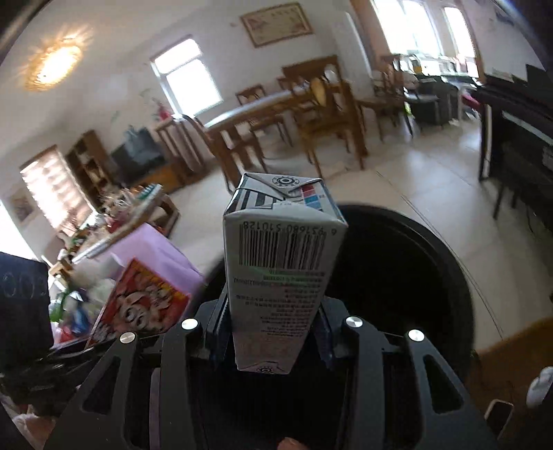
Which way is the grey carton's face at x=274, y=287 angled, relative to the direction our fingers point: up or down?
Down.

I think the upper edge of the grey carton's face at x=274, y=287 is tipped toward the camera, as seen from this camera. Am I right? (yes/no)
Yes.

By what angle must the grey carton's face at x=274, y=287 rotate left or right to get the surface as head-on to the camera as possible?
Turn it 4 degrees right.

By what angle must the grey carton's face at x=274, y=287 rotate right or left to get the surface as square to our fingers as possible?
Turn it 3 degrees right.

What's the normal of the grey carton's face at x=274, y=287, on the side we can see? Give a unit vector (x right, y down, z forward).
(-0.04, 0.44, -0.90)

